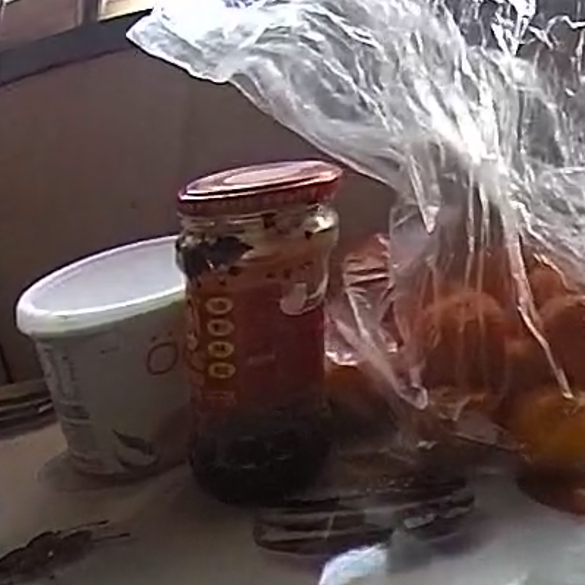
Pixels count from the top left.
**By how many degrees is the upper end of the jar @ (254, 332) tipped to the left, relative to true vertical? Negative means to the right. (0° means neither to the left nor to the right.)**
-1

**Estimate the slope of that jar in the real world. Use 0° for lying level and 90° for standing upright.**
89°

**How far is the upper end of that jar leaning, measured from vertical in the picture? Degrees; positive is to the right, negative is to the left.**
-1

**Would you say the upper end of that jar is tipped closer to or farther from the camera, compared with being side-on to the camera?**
closer to the camera

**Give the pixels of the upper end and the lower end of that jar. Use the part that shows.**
(258, 164) and (263, 501)

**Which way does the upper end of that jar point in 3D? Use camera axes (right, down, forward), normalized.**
(-0.05, -0.95, -0.30)

